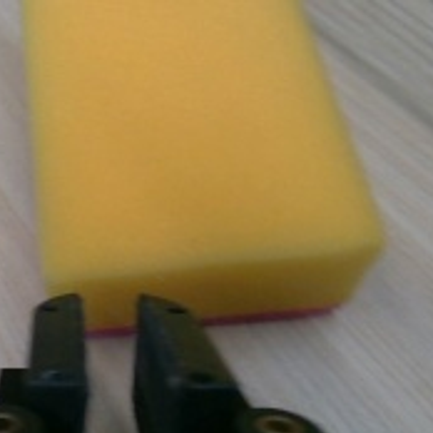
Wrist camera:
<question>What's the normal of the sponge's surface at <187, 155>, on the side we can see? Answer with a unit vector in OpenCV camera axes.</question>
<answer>(0.13, -0.50, -0.86)</answer>
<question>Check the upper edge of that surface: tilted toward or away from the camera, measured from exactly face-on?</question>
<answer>Away from the camera</answer>
